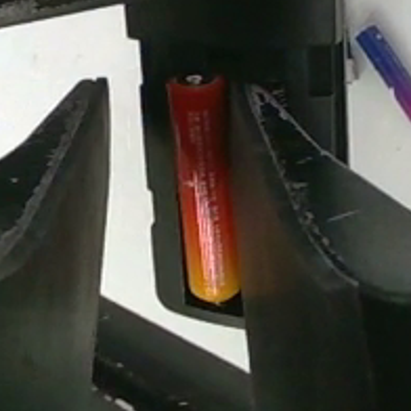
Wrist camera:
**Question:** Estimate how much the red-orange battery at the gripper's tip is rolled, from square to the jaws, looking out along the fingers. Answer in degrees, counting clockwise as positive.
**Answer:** -6

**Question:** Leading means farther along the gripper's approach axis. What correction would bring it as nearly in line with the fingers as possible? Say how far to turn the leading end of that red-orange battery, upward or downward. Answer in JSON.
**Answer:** {"turn": "down", "degrees": 51}

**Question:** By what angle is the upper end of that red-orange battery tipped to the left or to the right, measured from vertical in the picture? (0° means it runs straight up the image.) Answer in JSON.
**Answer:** {"direction": "left", "degrees": 5}

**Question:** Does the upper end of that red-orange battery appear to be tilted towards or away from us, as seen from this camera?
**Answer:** towards

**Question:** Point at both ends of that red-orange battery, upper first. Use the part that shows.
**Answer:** (x=195, y=74) and (x=216, y=304)

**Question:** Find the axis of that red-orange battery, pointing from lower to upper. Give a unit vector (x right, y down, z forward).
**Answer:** [-0.08, -0.89, -0.44]

